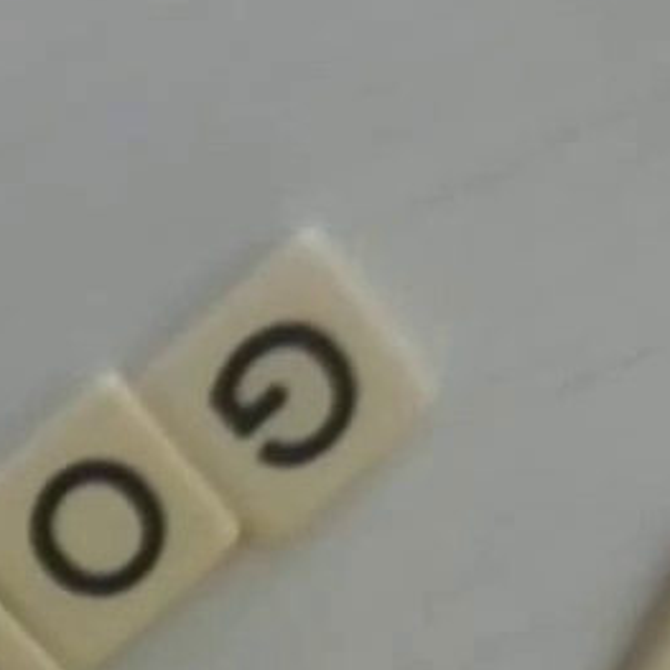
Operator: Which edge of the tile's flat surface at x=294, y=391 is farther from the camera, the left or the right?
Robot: right
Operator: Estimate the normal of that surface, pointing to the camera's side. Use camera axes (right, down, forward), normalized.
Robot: (0.35, 0.03, -0.94)
